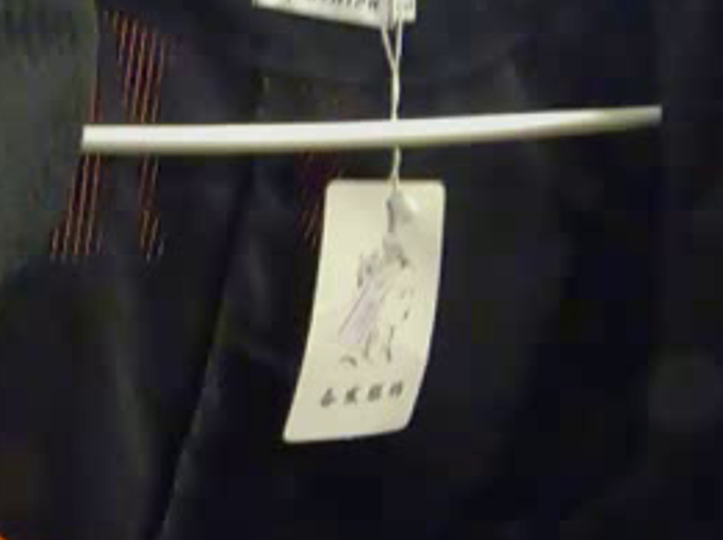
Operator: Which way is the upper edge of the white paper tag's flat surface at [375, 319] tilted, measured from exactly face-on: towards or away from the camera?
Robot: Towards
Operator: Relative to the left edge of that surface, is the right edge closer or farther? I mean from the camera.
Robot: Farther
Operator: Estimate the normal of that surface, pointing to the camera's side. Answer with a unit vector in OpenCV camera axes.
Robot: [0.46, 0.11, -0.88]
